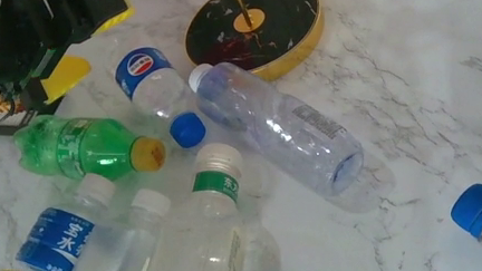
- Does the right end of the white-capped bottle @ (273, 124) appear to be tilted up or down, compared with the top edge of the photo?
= Down.
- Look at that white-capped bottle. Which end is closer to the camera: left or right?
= Right.
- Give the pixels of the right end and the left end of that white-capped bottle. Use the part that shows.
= (354, 179) and (192, 71)
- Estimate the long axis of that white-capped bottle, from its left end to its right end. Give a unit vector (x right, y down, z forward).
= x=0.64, y=0.47, z=-0.60
